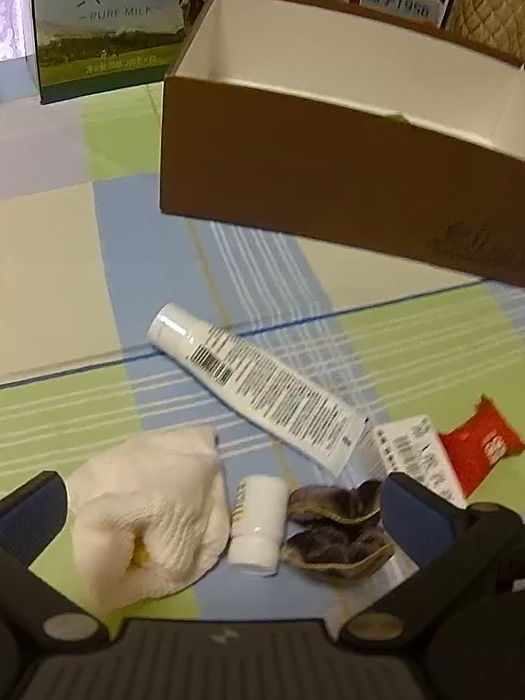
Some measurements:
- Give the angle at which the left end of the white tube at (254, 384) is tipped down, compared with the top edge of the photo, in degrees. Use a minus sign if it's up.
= -34
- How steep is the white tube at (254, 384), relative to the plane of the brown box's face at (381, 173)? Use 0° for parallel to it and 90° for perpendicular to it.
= 23 degrees
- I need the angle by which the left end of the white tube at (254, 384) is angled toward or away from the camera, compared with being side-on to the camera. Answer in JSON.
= {"direction": "toward", "degrees": 1}
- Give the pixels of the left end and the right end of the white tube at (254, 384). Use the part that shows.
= (155, 316) and (354, 450)
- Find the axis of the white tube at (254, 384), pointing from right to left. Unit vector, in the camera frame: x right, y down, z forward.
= [-0.83, -0.56, 0.01]
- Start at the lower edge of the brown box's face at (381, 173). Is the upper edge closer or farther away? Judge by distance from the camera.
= closer
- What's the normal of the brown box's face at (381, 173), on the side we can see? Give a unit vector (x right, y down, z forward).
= [-0.10, 0.83, -0.56]
